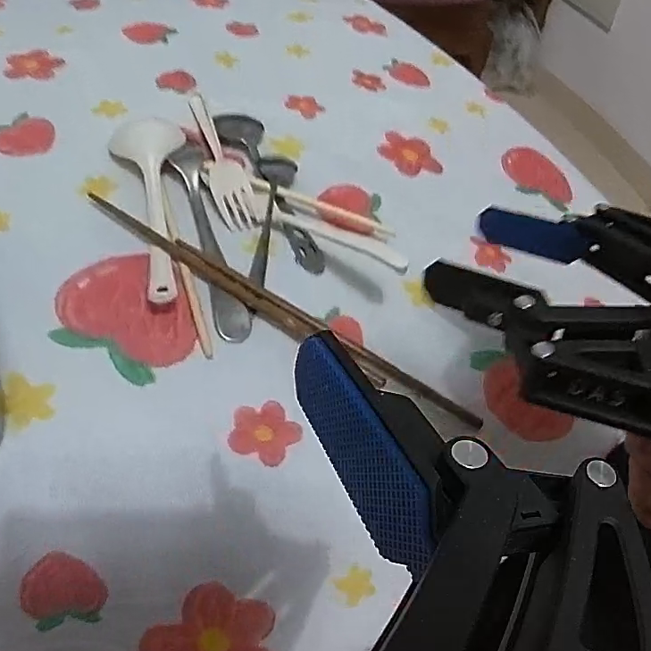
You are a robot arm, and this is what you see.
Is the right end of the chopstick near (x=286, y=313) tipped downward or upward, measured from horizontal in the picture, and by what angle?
30° down

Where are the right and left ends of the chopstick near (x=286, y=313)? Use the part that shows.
(x=482, y=425) and (x=85, y=198)

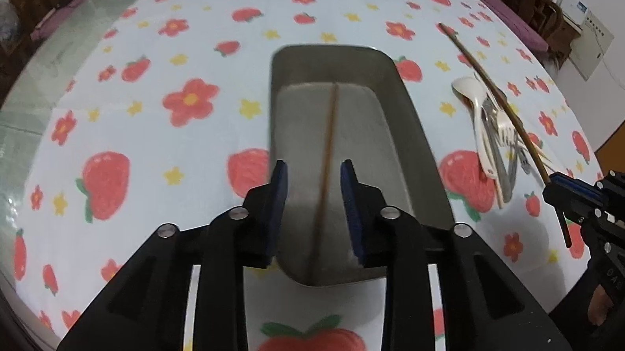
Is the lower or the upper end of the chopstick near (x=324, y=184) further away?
upper

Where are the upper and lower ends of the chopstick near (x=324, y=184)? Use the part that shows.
(x=335, y=83) and (x=310, y=284)

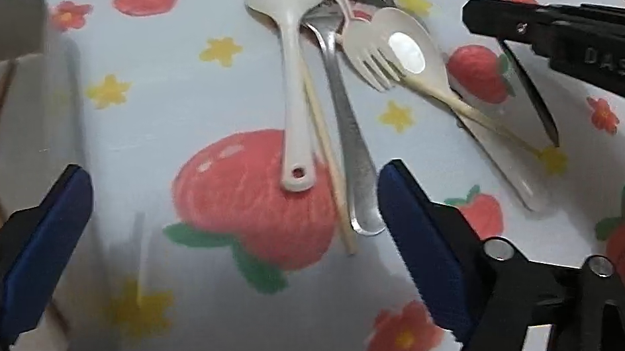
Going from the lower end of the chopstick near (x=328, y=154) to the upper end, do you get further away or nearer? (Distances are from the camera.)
further away

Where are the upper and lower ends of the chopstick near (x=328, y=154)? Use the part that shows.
(x=300, y=53) and (x=353, y=254)

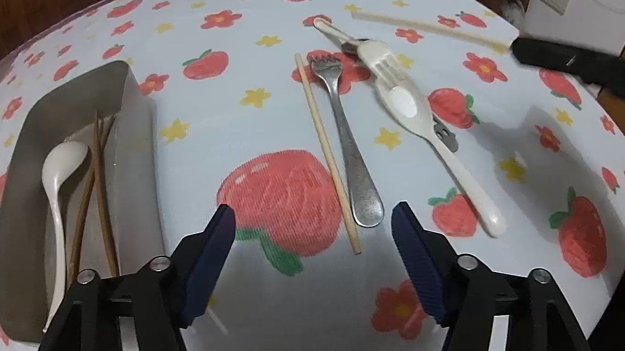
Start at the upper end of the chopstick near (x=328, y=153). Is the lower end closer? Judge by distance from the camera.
yes

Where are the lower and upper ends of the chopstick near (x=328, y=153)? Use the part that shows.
(x=359, y=253) and (x=295, y=54)

